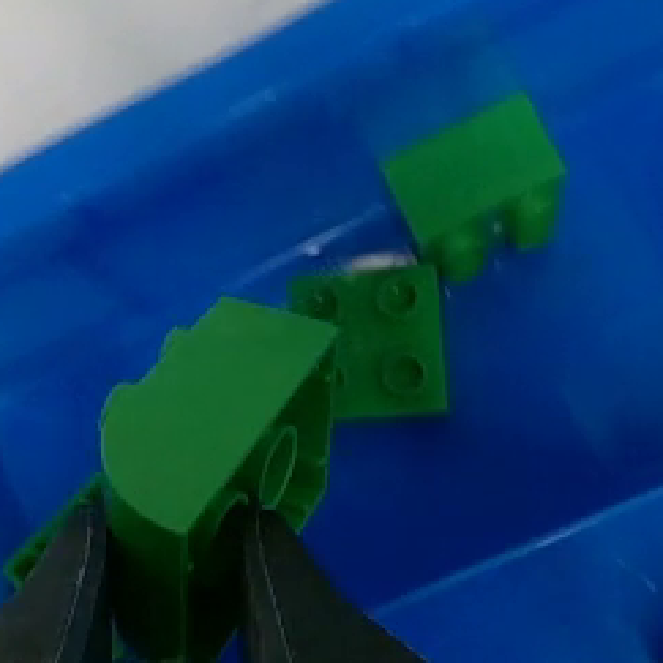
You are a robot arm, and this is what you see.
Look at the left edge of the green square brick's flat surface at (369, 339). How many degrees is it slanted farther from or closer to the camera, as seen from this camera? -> farther by 4 degrees
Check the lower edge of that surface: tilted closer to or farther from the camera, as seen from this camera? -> closer
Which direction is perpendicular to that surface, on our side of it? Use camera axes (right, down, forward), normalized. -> x=-0.10, y=-0.15, z=-0.98
